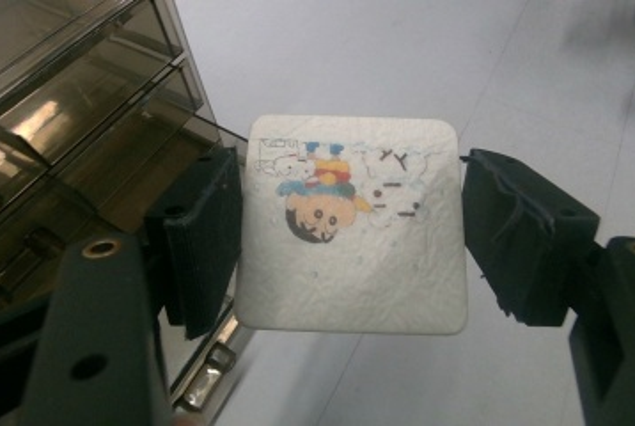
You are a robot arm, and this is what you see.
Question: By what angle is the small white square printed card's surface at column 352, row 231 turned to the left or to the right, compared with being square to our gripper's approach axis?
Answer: 0°

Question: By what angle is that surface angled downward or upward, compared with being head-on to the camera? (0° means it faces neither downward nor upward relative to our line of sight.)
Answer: upward by 10°

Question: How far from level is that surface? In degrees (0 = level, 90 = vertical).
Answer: 18°

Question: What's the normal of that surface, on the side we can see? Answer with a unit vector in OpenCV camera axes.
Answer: x=-0.02, y=-0.23, z=-0.97

